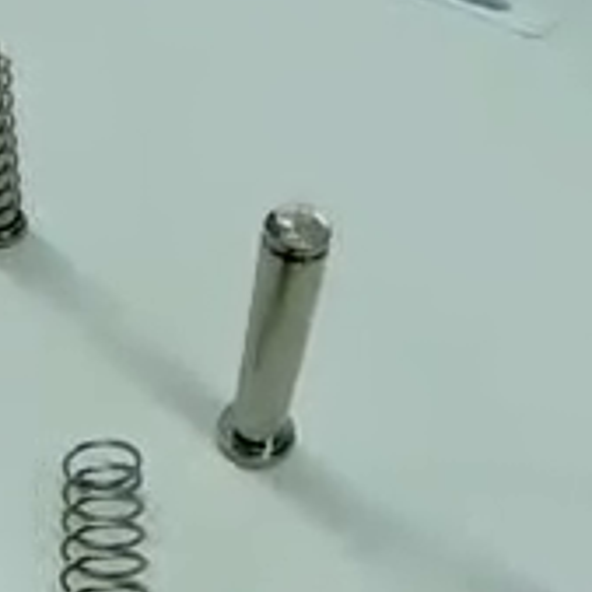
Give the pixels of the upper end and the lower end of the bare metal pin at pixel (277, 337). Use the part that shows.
(300, 206) and (250, 466)

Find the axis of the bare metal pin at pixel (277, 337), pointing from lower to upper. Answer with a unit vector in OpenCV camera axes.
(0.14, -0.73, -0.67)

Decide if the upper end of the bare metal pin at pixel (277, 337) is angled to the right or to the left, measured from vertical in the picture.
Right.

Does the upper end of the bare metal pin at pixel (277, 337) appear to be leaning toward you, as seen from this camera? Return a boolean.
True

